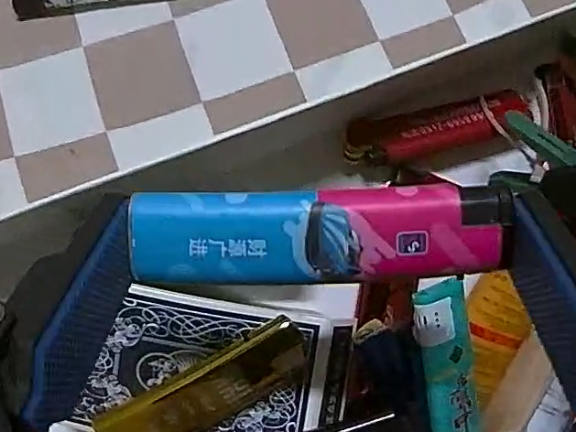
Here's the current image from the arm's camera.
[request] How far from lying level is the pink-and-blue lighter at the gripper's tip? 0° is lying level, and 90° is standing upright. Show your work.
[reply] Ends: left 128,239; right 513,224
Axis, right to left (right, down, forward): [-1.00, 0.03, 0.05]
Up: [0.11, -0.07, -0.99]
Result: 10°.
